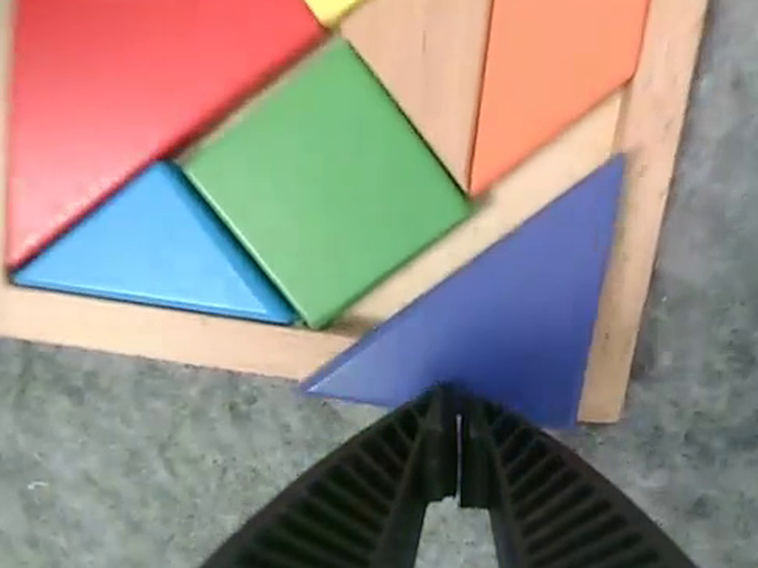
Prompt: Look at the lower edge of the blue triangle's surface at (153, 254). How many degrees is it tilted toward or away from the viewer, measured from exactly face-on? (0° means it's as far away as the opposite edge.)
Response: Away from the viewer by 8 deg

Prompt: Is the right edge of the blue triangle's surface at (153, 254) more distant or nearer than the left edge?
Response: Nearer

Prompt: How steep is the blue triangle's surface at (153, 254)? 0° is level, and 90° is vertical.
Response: 2 deg

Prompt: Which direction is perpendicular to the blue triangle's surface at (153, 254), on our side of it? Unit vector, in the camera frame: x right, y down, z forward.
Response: (-0.16, 0.16, -0.97)

